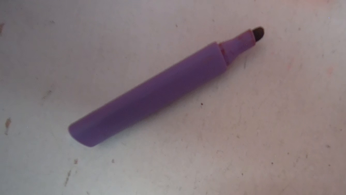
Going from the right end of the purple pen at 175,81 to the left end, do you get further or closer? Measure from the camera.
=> further
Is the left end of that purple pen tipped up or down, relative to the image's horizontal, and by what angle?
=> down by 30°
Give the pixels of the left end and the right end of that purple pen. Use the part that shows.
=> 75,139 and 264,31
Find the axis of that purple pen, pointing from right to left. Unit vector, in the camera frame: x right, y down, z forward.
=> [-0.85, 0.49, 0.20]
